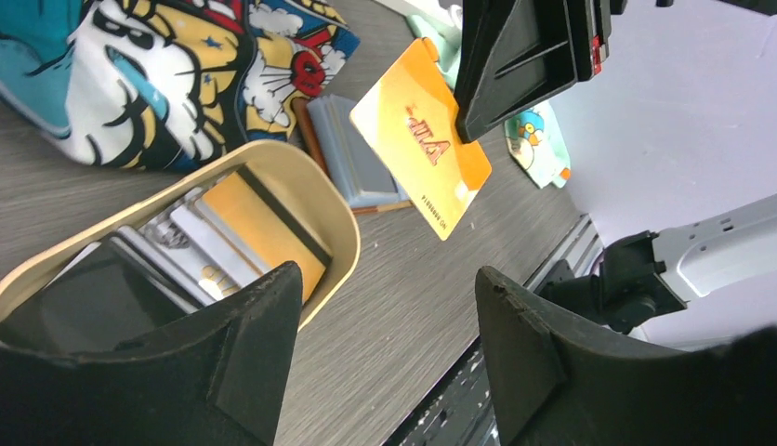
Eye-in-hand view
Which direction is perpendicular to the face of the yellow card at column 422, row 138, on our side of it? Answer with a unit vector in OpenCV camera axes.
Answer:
[0.61, 0.15, -0.78]
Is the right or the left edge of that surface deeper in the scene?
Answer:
The right edge
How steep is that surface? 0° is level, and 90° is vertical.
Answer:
28 degrees
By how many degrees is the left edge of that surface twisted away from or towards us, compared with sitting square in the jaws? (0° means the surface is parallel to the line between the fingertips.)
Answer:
39 degrees towards us
